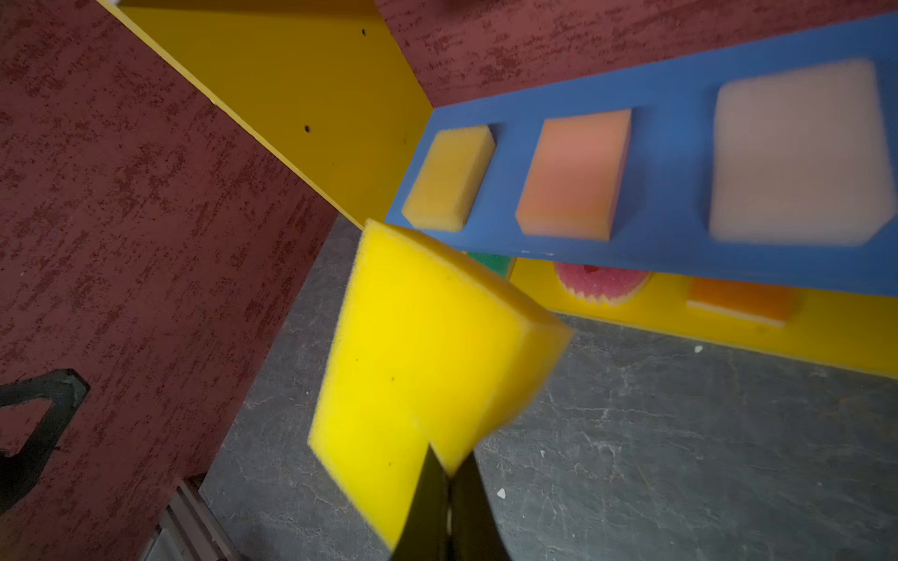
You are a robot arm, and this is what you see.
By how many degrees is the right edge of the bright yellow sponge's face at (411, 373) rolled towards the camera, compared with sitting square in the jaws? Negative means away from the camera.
40

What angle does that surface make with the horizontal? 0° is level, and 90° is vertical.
26°

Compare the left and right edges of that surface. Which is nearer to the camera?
right

